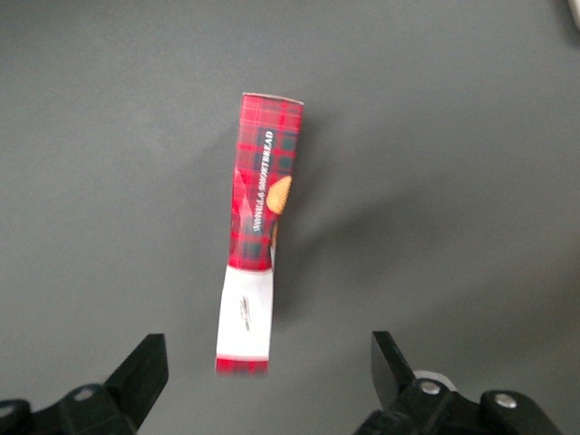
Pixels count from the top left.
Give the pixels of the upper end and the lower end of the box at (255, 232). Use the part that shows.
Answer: (271, 95) and (238, 374)
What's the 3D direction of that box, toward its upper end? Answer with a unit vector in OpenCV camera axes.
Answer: (0.14, -0.98, -0.17)
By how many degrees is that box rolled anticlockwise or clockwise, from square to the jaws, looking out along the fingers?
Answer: Clockwise by 8°.
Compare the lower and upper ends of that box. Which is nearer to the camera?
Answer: The upper end.
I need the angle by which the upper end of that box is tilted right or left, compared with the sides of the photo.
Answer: Right by 7°.
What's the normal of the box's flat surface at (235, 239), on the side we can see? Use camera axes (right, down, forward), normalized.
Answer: (0.10, 0.19, -0.98)
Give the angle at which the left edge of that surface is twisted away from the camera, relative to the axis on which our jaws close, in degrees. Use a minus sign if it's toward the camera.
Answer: -6
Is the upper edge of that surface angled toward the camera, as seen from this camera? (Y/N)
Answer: Y
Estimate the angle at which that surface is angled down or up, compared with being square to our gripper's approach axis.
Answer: Down by 2°.
